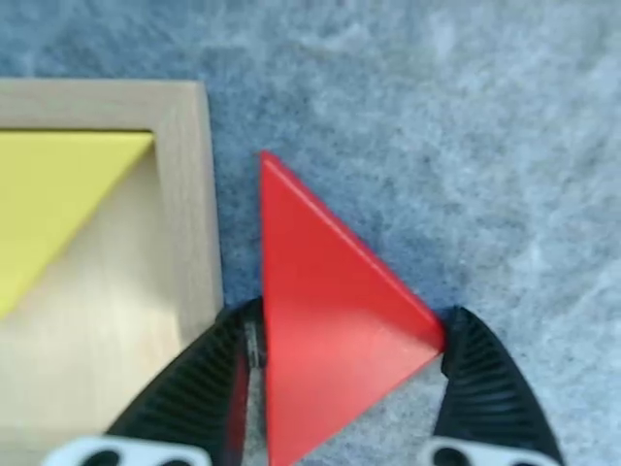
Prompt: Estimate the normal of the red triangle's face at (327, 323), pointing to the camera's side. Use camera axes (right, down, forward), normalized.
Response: (-0.05, 0.36, -0.93)

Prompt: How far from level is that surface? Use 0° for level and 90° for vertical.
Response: 1 degree.

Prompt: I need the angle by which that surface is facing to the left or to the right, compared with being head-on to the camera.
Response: Left by 1 degree.

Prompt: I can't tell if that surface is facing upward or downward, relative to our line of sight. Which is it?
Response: Down.

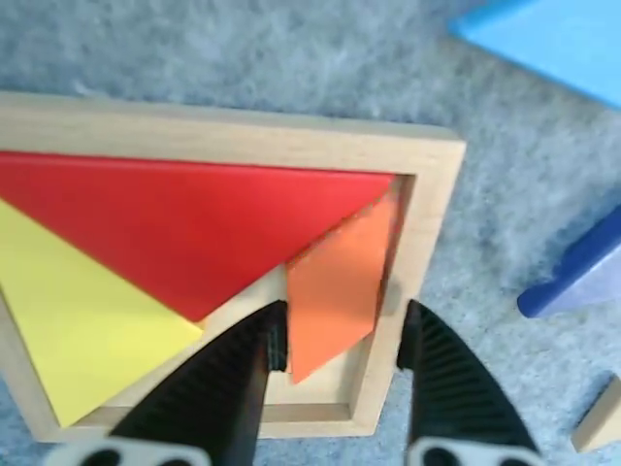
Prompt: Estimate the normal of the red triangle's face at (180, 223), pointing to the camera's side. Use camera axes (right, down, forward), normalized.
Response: (0.08, 0.59, -0.81)

